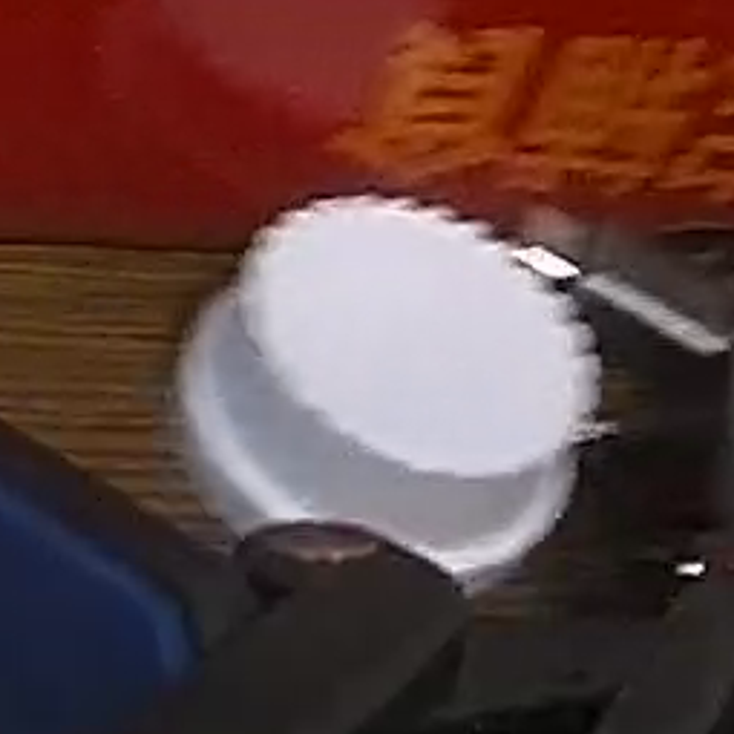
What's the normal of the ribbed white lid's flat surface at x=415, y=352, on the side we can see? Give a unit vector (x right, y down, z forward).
(0.35, -0.68, -0.64)

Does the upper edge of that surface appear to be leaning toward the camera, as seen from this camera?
nope

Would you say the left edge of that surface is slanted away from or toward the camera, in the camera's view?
toward

